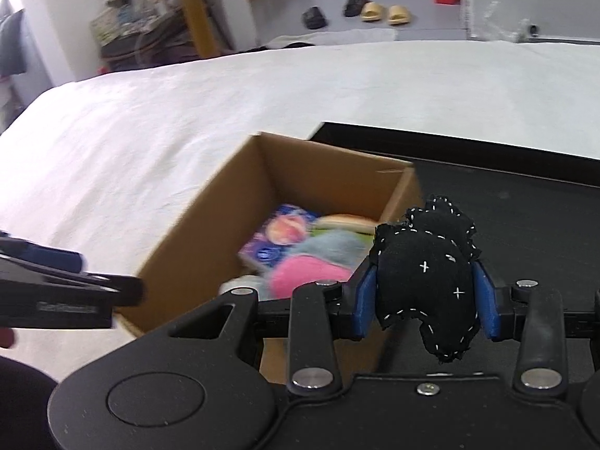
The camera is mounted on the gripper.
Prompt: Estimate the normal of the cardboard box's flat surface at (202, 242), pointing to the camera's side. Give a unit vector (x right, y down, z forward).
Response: [0.81, 0.22, -0.54]

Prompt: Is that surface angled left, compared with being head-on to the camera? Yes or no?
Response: No.

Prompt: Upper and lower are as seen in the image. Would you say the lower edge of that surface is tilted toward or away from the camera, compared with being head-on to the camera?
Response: Away.

